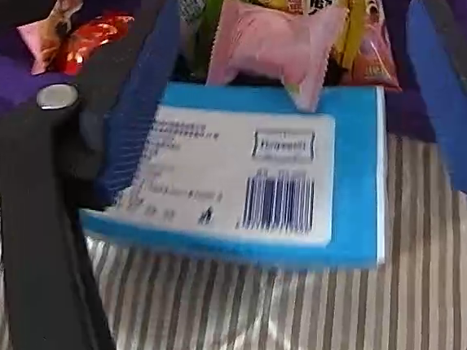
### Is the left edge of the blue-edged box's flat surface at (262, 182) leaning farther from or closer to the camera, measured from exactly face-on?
Farther

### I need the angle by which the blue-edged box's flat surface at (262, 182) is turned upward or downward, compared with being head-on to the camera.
Up by 13 degrees

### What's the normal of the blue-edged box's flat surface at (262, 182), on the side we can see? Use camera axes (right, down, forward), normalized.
x=-0.20, y=-0.24, z=-0.95

